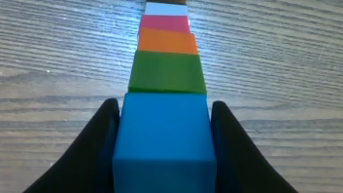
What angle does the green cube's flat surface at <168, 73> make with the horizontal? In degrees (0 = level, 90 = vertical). 88 degrees
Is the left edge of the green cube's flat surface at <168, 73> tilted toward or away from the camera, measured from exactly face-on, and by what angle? 4 degrees toward
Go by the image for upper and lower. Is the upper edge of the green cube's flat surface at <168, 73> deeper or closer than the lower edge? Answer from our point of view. deeper
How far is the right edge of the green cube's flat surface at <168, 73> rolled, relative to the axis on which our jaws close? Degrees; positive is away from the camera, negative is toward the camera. 0
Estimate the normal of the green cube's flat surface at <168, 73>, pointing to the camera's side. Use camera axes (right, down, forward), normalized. [0.04, -0.86, -0.52]
